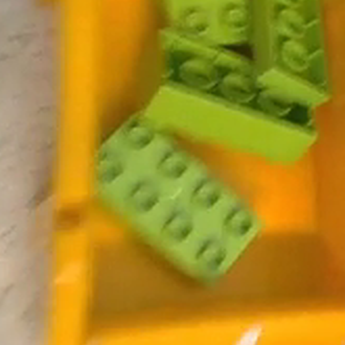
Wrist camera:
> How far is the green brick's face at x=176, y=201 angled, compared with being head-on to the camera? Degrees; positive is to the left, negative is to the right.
-14
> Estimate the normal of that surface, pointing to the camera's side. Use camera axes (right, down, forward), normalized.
(0.24, -0.12, -0.96)
